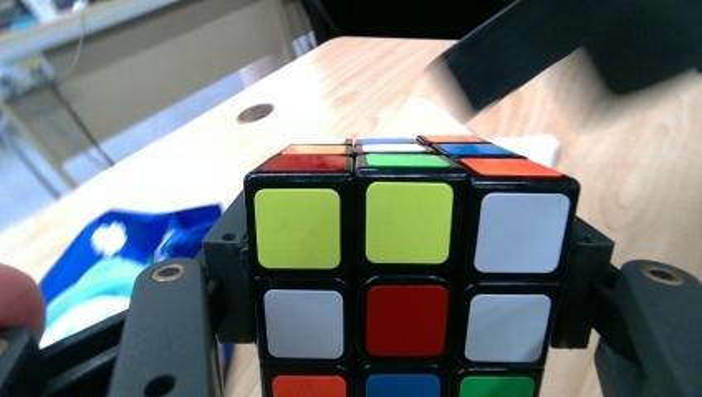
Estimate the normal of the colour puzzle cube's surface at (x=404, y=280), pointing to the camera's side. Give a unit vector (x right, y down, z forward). [-0.05, 0.26, -0.96]
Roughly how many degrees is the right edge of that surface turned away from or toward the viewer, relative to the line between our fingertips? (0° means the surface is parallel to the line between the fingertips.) 3 degrees toward the viewer
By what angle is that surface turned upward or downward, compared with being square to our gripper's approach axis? 3 degrees upward
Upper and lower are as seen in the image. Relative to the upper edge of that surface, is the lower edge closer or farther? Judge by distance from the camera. farther
